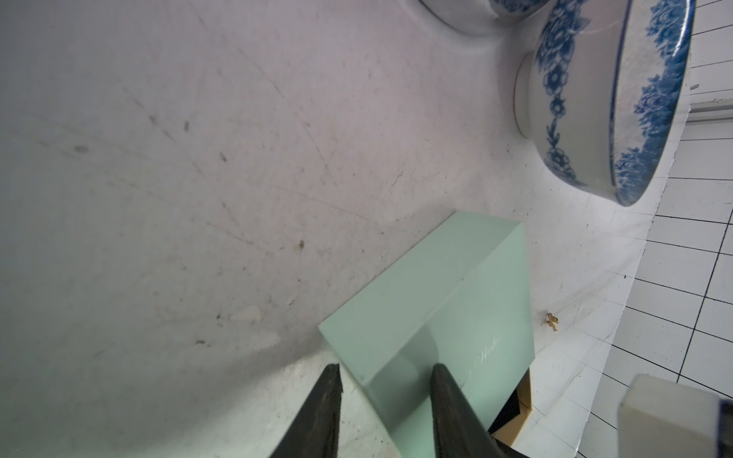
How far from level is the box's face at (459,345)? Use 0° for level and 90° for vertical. 3°
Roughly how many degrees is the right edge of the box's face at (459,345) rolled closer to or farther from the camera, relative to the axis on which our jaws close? 34° farther from the camera
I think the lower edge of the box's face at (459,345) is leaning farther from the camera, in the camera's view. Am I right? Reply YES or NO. YES
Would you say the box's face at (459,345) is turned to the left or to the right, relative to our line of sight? to the right
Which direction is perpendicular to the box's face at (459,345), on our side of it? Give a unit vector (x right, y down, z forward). (0.54, 0.17, -0.82)
